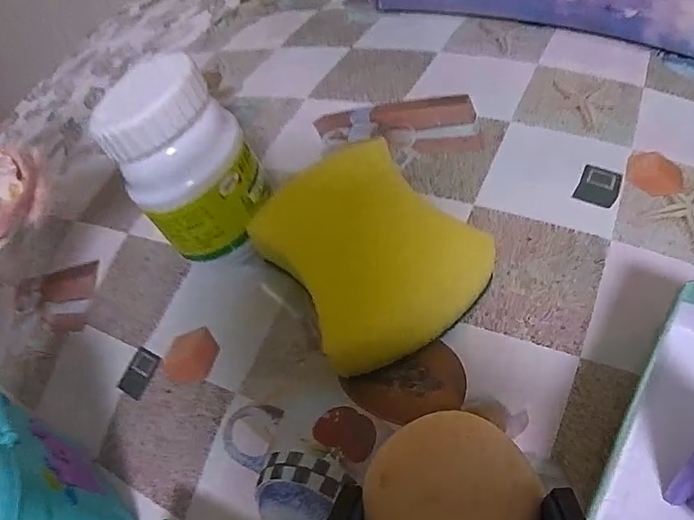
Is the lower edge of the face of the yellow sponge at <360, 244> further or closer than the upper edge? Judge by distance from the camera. Closer.
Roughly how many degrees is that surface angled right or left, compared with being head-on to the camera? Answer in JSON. {"direction": "left", "degrees": 18}
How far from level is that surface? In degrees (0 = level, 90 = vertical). 1°.
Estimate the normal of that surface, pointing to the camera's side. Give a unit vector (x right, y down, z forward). x=-0.28, y=-0.54, z=-0.79
